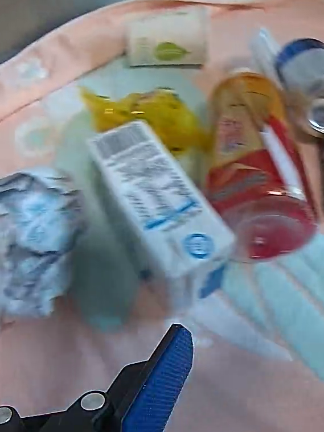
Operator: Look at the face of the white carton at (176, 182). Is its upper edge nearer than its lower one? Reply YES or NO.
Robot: NO
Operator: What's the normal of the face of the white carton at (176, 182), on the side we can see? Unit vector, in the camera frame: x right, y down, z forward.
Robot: x=-0.03, y=-0.53, z=-0.85
